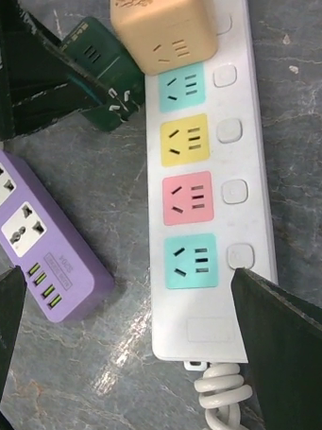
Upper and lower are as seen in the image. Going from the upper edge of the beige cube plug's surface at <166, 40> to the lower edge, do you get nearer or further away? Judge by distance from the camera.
further away
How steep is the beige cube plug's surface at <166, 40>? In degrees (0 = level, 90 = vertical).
89 deg
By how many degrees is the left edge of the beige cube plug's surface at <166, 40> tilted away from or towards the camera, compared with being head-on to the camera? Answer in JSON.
{"direction": "towards", "degrees": 7}
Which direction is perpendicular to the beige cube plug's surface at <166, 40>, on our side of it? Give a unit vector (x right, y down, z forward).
(0.07, 0.95, -0.29)
